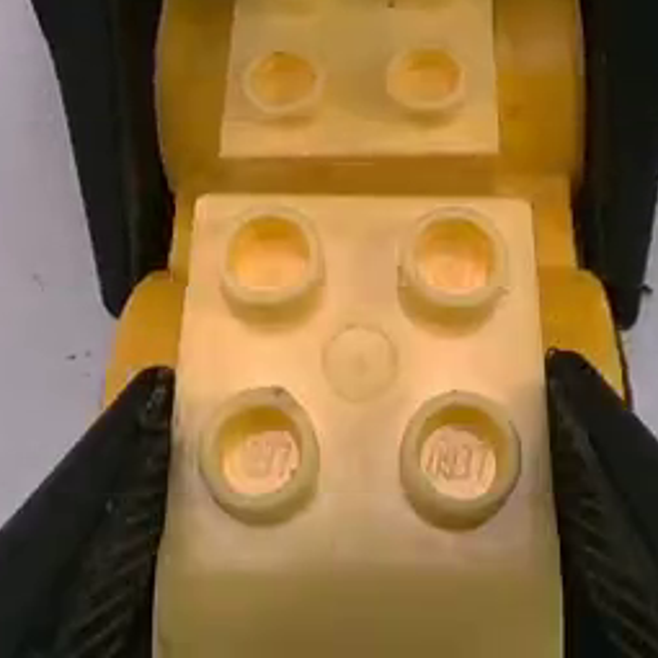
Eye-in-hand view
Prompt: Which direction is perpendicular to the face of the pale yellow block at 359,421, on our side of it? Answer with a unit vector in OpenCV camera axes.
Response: x=-0.06, y=-0.29, z=-0.96

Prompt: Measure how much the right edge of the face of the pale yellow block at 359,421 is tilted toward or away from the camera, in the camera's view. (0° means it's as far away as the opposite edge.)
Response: Toward by 2°.

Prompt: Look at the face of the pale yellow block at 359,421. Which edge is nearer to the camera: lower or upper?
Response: Lower.

